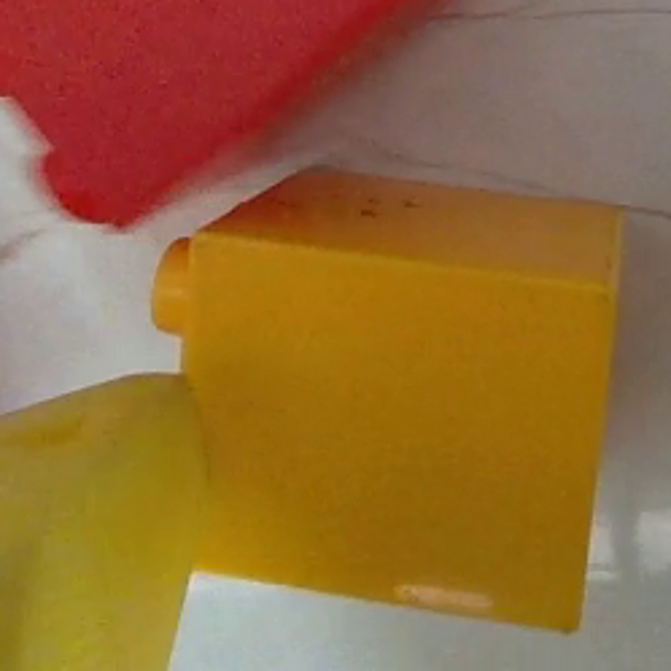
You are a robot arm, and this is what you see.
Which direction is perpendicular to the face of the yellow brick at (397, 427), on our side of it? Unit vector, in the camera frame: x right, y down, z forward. x=-0.25, y=0.33, z=-0.91
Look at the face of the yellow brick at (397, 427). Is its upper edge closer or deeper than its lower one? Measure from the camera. closer
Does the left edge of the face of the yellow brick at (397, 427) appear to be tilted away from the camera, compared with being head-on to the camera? yes
